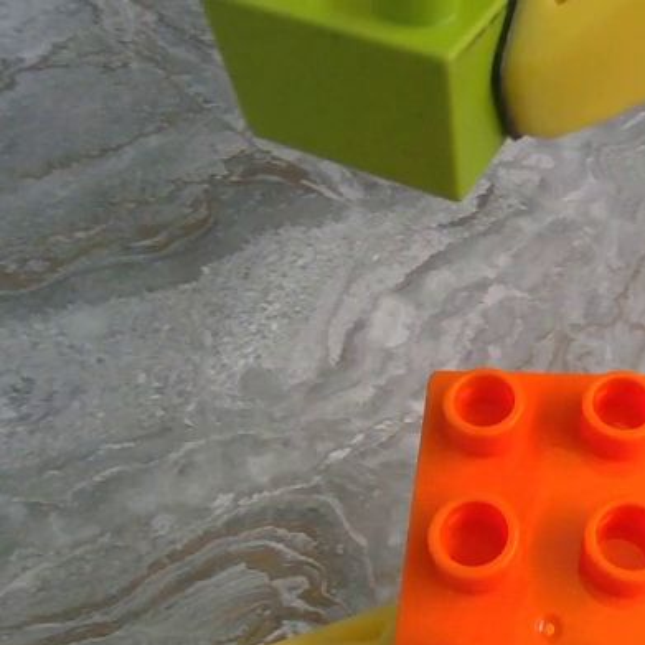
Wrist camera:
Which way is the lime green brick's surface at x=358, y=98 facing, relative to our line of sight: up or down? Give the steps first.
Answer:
Normal (right, down, forward): x=-0.54, y=0.69, z=-0.48
Result: Down.
